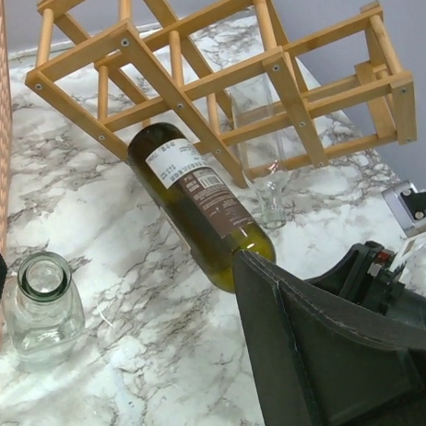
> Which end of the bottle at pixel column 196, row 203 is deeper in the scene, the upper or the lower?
upper
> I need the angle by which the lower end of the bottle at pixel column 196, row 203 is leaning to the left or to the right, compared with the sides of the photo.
right by 35 deg
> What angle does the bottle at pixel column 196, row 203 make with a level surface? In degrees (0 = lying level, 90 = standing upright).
8 deg
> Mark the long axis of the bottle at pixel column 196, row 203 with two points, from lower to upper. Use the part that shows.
column 251, row 280 and column 143, row 128
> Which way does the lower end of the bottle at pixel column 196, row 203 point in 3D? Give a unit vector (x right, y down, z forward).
x=0.55, y=0.77, z=-0.32
